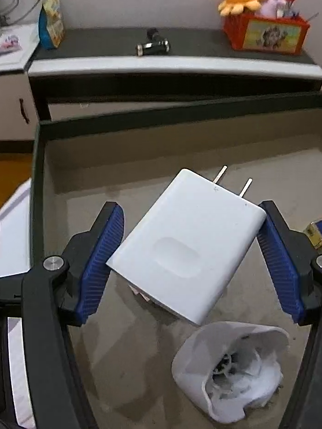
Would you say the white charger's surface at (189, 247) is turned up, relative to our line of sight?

Yep

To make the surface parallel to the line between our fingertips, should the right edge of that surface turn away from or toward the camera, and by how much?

Turn it toward the camera by 4 degrees

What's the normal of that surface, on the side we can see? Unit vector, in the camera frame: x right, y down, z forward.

[0.00, -0.31, -0.95]

